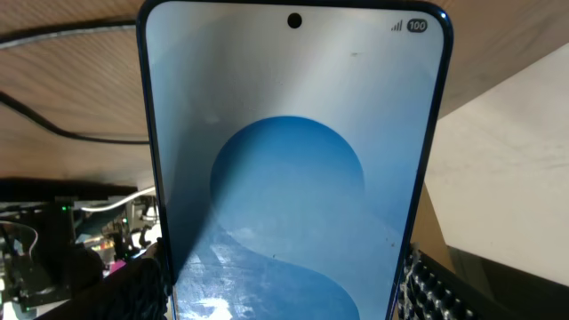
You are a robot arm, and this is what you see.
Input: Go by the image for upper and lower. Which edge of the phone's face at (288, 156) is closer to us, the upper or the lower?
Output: Upper
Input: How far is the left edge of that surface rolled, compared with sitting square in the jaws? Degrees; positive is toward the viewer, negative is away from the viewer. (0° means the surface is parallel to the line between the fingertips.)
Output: 0
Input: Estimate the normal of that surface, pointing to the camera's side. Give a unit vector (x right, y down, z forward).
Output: (-0.01, 0.33, -0.94)
